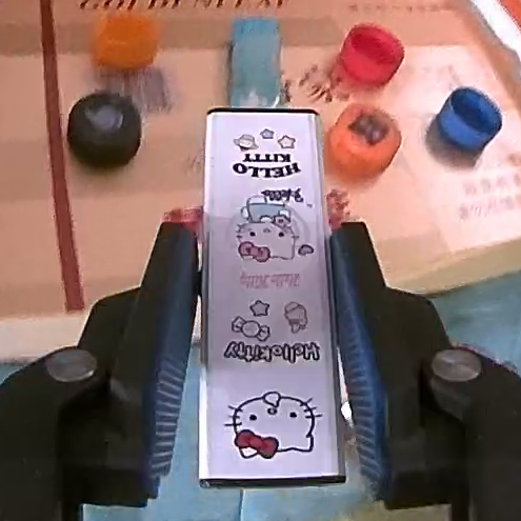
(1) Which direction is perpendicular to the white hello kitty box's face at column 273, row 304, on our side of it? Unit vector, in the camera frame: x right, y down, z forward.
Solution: (0.12, -0.34, -0.93)
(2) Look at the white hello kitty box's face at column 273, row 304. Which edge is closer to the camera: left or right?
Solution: The left edge
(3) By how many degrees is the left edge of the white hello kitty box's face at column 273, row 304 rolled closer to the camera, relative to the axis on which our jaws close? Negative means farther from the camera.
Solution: 7
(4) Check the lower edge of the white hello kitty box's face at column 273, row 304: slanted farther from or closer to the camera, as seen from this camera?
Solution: Closer to the camera
